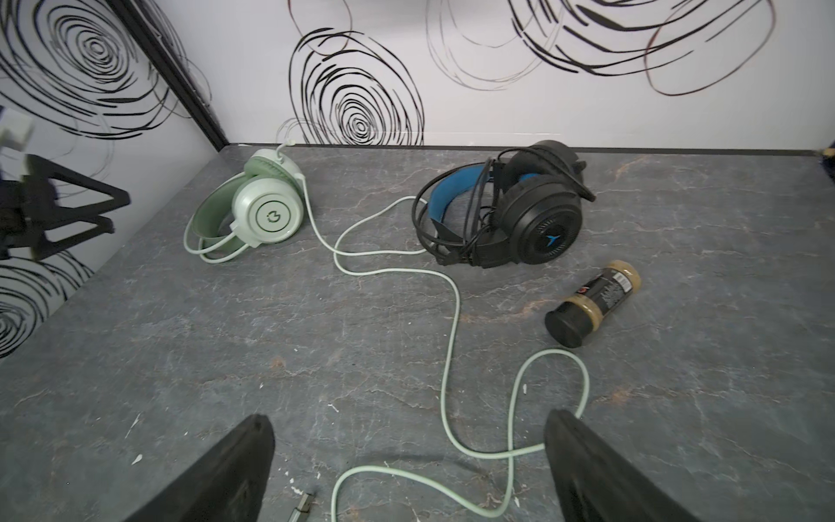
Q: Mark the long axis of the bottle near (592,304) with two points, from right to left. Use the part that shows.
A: (634,267) and (554,338)
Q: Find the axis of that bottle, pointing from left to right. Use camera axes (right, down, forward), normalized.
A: [0.81, -0.54, 0.24]
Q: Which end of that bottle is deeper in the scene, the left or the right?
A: Right.
